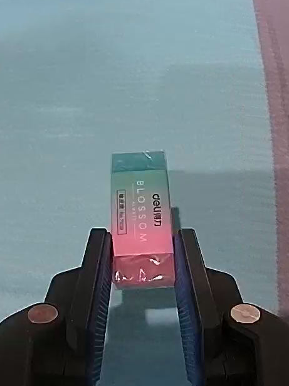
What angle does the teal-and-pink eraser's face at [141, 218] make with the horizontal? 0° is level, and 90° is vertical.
4 degrees

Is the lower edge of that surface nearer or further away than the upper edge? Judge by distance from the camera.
nearer

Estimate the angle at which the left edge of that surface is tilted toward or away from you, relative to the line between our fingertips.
away from me by 3 degrees

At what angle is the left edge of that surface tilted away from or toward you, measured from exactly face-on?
away from me by 3 degrees

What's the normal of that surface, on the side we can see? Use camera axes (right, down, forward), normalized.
(-0.05, -0.40, -0.91)

